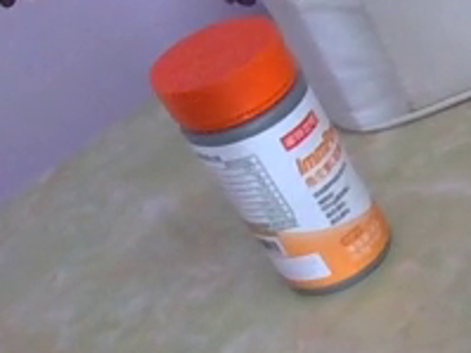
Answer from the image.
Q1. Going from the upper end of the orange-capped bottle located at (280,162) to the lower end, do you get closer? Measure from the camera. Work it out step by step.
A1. Ends: lower (355,281); upper (197,31)
Axis, upper to lower (right, down, forward): x=0.48, y=0.77, z=0.42
Result: no

